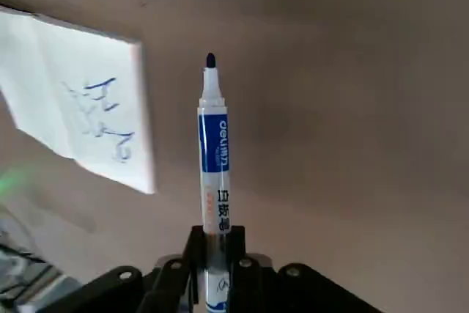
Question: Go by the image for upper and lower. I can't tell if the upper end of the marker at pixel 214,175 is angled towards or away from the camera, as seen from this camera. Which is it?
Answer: towards the camera

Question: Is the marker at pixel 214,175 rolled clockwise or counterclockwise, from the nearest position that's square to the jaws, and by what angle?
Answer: 1° counterclockwise

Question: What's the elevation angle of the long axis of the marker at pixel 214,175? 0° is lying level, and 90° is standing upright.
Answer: 26°

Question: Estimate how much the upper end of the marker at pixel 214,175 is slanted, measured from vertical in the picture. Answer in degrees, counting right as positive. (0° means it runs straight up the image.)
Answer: -2

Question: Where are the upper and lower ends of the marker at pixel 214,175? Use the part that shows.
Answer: 211,53 and 218,312

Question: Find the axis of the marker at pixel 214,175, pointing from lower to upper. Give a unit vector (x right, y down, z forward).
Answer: (-0.02, -0.99, -0.12)

